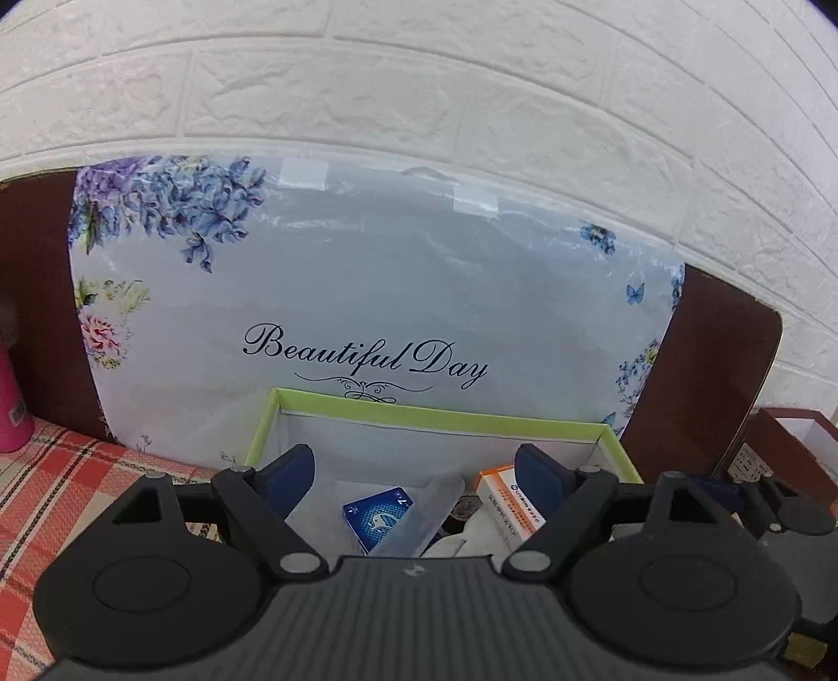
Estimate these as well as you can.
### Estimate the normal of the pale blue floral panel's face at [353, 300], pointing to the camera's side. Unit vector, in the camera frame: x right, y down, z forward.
x=0.09, y=0.42, z=-0.90

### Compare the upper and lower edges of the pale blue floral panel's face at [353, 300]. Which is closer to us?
the upper edge

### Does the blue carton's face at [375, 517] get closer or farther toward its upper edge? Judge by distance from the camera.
farther

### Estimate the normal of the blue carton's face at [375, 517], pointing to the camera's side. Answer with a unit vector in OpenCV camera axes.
x=0.17, y=-0.87, z=-0.46

